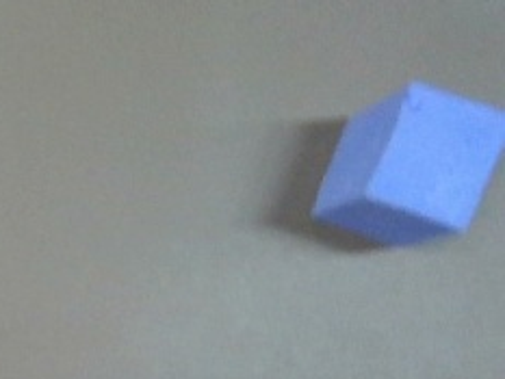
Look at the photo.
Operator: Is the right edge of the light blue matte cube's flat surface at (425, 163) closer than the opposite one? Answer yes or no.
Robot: no
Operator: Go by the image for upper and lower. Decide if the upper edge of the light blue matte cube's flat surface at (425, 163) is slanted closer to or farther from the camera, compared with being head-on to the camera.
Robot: farther
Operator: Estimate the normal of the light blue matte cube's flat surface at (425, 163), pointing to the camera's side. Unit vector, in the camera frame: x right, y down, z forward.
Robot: x=0.41, y=-0.19, z=-0.89
